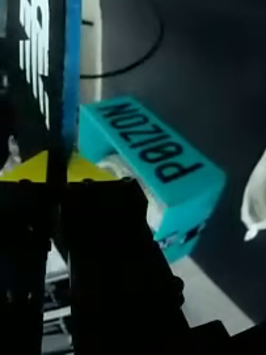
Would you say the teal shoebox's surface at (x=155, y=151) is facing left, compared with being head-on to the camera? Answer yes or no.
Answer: no
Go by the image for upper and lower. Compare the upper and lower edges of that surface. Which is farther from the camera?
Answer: upper
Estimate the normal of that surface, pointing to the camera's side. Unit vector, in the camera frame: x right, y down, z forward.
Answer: (0.12, -0.72, -0.69)
